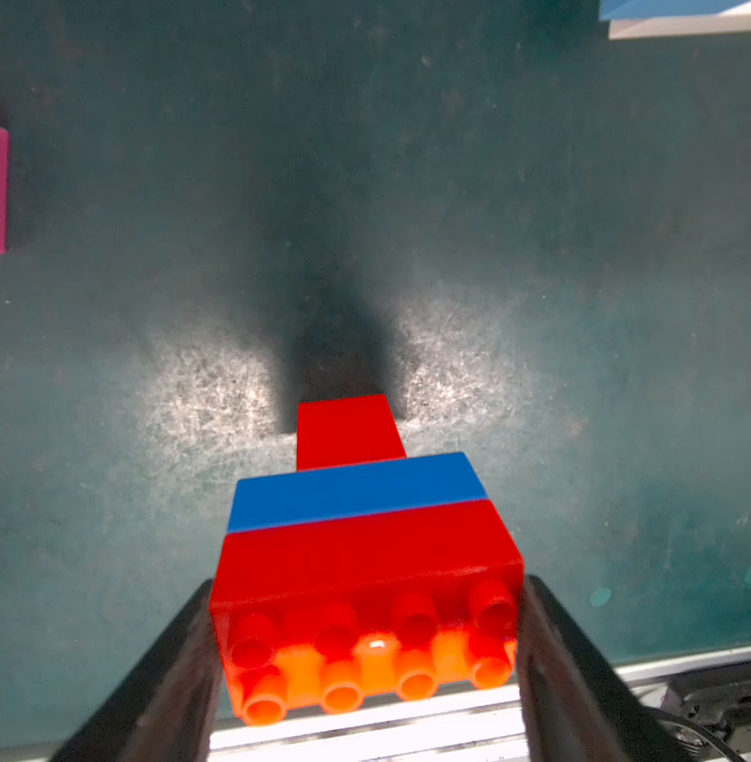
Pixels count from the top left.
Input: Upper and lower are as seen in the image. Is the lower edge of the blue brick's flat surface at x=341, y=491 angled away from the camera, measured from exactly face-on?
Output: No.
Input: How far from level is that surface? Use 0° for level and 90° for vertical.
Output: 82 degrees.
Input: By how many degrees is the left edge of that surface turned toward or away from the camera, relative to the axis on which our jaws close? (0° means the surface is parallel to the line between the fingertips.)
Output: 1 degree away.
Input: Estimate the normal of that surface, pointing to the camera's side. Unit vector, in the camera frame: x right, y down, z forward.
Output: x=-0.01, y=-0.84, z=-0.53
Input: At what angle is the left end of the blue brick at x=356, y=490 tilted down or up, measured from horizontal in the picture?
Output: 8 degrees down.
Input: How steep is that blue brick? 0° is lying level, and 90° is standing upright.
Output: 2 degrees.
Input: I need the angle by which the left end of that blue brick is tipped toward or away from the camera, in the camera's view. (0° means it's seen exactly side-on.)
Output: 4 degrees toward.
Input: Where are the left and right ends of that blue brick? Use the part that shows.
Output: x=226, y=508 and x=482, y=472
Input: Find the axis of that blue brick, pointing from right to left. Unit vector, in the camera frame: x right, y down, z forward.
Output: x=-0.99, y=0.10, z=-0.14
